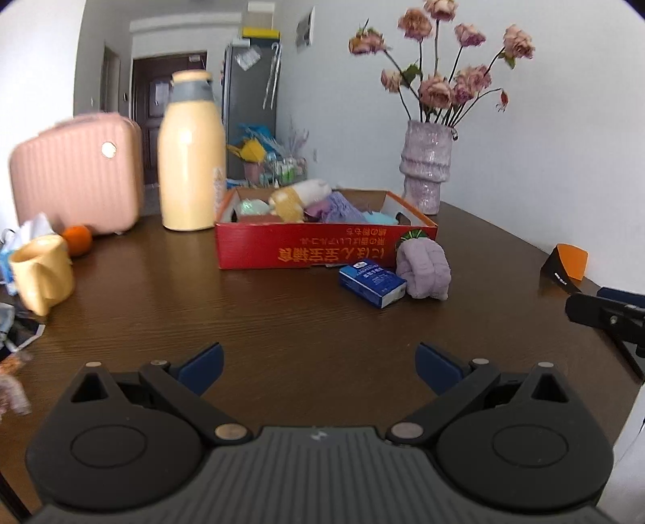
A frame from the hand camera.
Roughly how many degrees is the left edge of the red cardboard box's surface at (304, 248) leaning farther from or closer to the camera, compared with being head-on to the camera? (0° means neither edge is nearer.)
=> Closer by 6°.
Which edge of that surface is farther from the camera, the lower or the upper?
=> Lower.
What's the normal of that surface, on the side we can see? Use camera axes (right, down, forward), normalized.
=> x=0.15, y=0.48, z=-0.87
